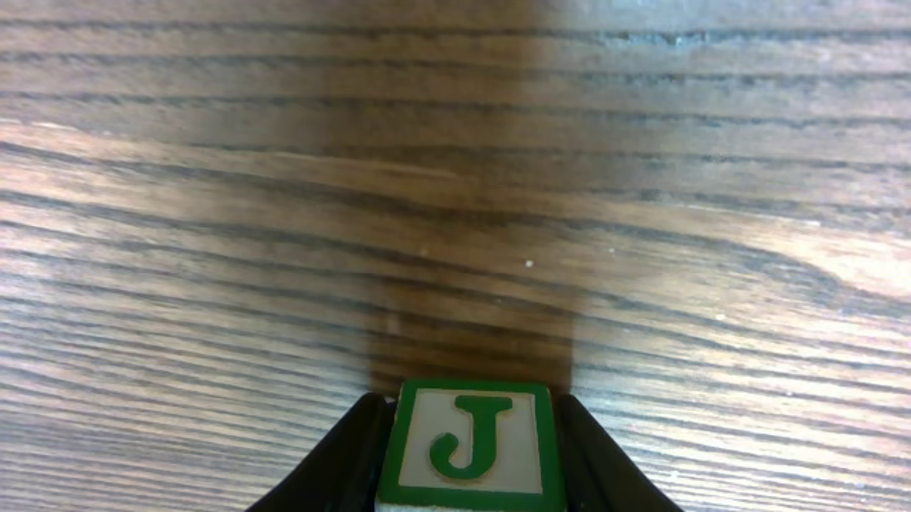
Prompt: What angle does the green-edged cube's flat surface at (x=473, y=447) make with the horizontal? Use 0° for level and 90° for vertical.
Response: 84°.

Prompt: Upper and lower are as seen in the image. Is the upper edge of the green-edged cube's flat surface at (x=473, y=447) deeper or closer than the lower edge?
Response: Deeper.

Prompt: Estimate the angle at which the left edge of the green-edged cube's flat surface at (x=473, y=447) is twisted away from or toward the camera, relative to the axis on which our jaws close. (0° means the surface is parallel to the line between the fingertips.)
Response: 1° away.

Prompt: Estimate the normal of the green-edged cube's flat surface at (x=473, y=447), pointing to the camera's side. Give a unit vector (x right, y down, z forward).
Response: [0.00, -0.85, -0.52]

